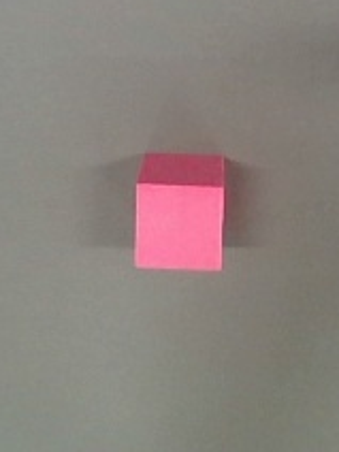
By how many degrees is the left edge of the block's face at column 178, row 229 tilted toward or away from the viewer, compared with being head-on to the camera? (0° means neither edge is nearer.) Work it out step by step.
Normal (right, down, forward): [-0.05, 0.42, -0.91]
Result: away by 3 degrees
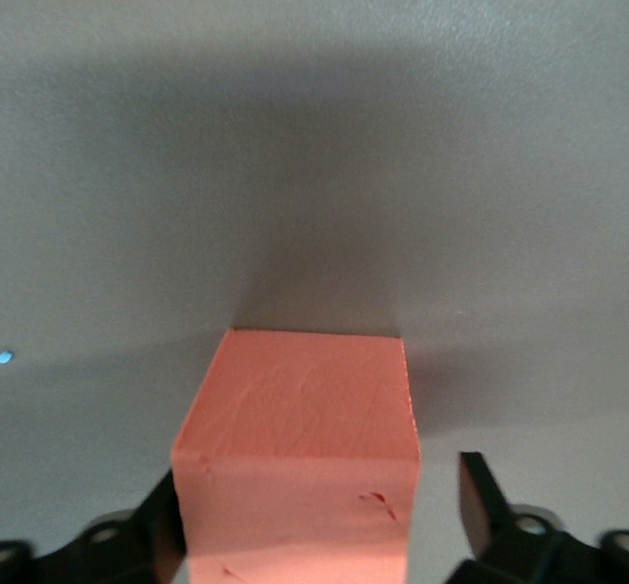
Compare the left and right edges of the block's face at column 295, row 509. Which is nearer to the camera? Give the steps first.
Normal (right, down, forward): [-0.08, 0.38, -0.92]
Result: right
